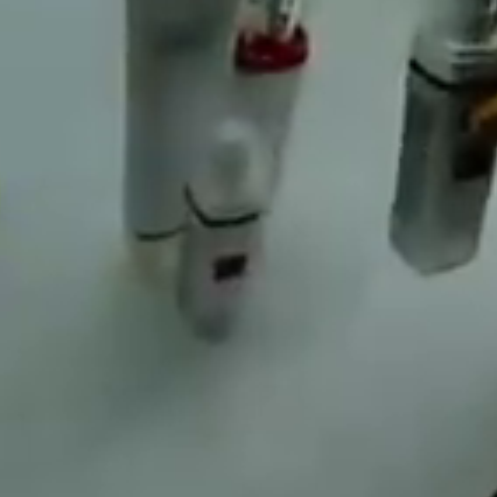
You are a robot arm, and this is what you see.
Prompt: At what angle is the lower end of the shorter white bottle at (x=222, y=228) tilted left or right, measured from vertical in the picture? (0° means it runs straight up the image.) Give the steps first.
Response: Ends: lower (x=203, y=336); upper (x=242, y=120)
Result: 10° left.

